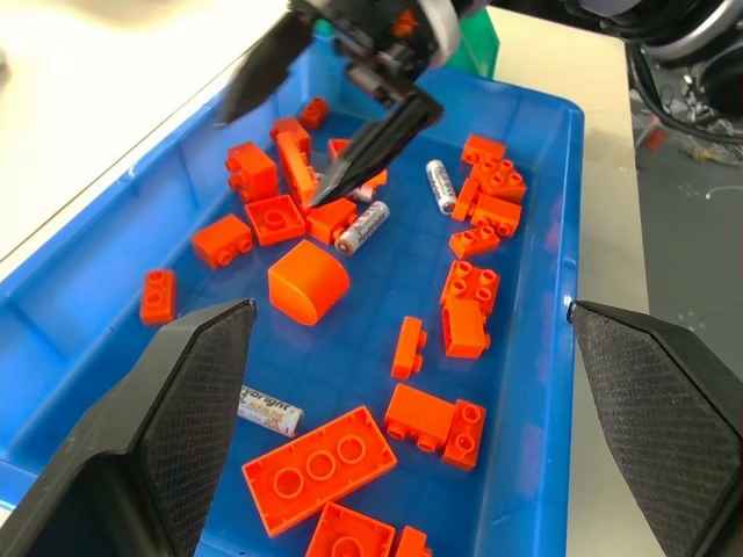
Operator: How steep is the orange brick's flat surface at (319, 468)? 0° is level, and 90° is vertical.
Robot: 2 degrees
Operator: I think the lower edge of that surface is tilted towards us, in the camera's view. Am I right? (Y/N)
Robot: Y
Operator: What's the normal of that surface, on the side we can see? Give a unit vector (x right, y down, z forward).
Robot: [0.14, -0.61, -0.78]
